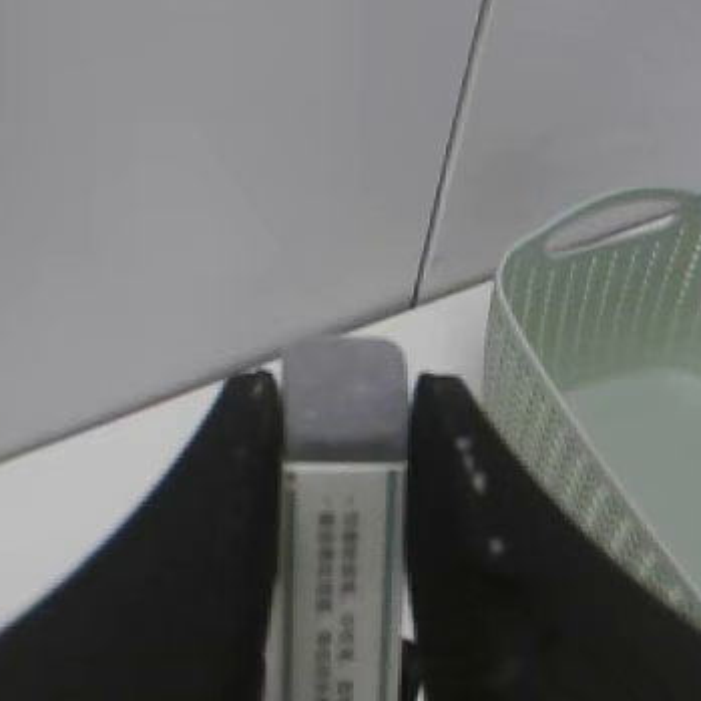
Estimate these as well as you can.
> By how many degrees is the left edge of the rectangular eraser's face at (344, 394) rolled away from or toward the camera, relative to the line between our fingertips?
1 deg toward.
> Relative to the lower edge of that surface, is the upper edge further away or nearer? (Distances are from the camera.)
Further away.
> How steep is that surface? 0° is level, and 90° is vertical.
4 deg.
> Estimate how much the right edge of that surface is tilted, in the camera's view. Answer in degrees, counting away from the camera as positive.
3
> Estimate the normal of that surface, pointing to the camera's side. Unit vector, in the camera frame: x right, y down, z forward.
x=0.05, y=-0.61, z=-0.79
